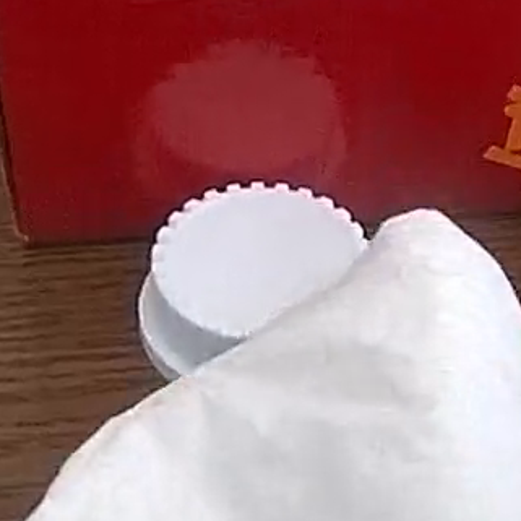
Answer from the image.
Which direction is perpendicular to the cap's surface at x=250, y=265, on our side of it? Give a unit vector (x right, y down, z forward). x=-0.22, y=-0.78, z=-0.59
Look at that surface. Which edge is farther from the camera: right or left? left
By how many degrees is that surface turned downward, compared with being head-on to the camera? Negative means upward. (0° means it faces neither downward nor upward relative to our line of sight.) -53
